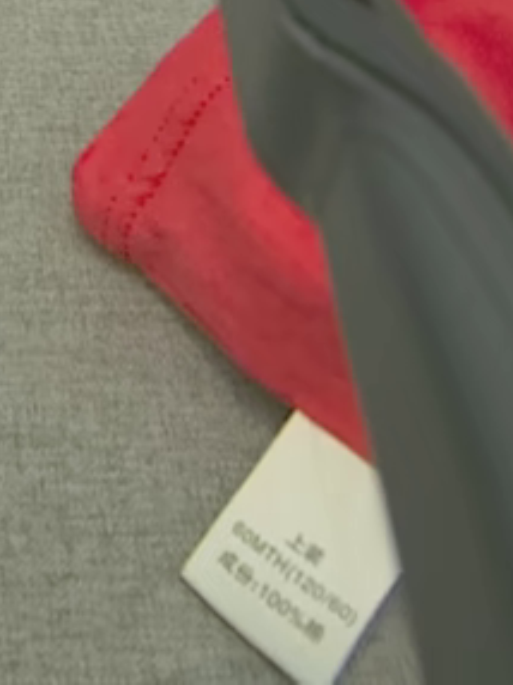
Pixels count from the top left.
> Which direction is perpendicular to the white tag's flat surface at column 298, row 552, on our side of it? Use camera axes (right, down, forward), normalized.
x=0.19, y=-0.47, z=-0.86
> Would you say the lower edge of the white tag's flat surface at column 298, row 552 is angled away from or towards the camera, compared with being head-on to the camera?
towards
